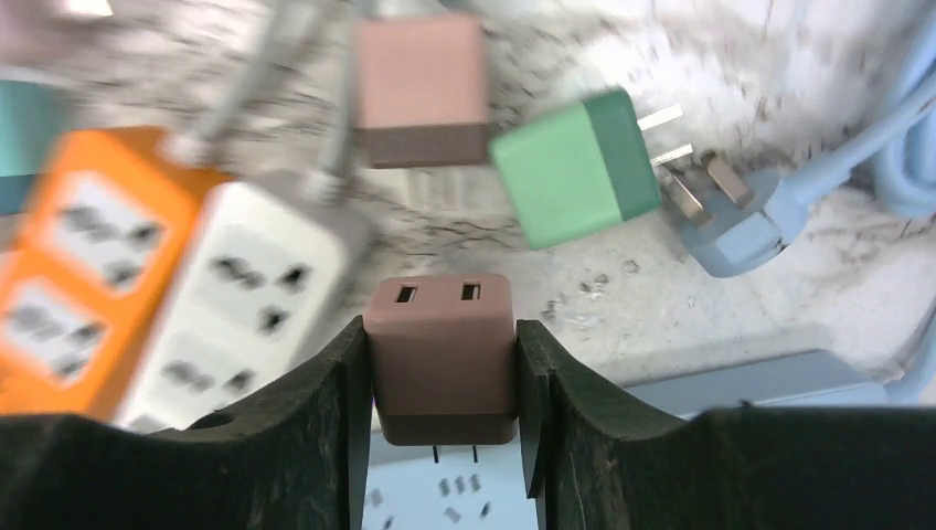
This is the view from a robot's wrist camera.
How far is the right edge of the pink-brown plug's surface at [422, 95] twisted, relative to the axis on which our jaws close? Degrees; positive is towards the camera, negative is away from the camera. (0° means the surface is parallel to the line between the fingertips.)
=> 5
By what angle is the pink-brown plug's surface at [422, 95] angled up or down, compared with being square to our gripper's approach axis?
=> up by 34°
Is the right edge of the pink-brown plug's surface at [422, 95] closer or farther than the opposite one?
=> closer
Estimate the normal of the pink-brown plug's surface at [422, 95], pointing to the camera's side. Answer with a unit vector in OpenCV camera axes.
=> (-0.08, 0.27, -0.96)
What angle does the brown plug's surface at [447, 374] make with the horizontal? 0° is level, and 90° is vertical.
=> 3°
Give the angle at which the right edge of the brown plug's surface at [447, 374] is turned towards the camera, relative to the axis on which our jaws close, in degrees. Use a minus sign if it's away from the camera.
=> 4
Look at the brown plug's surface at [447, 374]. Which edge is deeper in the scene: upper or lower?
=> the lower edge
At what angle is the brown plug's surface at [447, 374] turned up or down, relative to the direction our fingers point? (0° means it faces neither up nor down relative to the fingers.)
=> up by 29°
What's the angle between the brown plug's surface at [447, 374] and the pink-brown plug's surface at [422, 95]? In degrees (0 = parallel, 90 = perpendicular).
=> 5°
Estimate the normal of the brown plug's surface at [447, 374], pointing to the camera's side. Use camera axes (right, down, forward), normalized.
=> (-0.06, 0.35, -0.93)
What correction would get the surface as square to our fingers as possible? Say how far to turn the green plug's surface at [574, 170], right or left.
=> turn it right by 8°
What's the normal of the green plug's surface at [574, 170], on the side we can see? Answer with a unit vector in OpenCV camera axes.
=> (-0.11, 0.30, -0.95)
